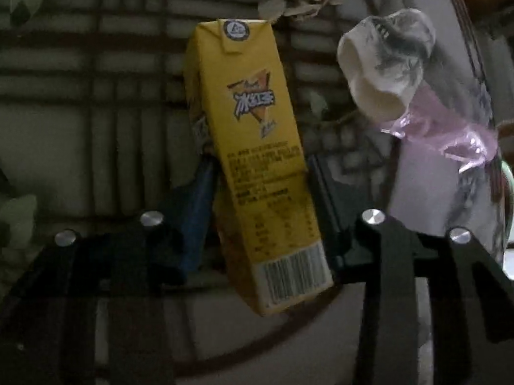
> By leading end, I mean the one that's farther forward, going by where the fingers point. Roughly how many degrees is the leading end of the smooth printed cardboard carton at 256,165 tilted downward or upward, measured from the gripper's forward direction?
upward by 62 deg
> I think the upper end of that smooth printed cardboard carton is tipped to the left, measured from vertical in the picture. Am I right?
yes
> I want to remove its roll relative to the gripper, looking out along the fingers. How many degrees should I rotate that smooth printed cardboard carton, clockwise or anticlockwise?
turn it clockwise by 14 deg
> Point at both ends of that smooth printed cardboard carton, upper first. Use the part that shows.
225,17 and 290,310
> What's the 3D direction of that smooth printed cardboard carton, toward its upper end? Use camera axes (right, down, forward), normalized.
(-0.21, -0.97, -0.12)
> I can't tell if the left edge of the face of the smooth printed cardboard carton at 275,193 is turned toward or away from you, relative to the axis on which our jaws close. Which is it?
toward me
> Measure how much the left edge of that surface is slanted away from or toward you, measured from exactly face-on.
toward me by 23 deg
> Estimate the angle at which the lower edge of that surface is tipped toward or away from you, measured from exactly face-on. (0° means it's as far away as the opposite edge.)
away from me by 3 deg
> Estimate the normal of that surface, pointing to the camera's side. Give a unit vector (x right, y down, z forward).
(0.33, 0.05, -0.94)
